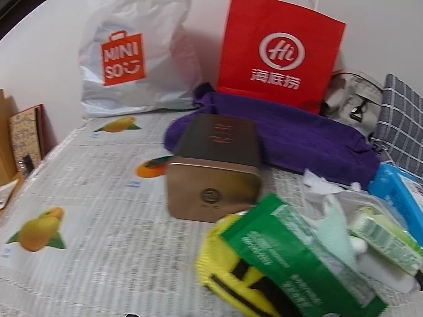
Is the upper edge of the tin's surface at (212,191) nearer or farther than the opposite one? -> nearer
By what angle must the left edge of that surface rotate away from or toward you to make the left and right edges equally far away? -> turn it 7° toward me
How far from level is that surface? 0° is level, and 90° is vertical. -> 87°
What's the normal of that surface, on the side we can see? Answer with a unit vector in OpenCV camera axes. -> [-0.10, 0.47, -0.88]
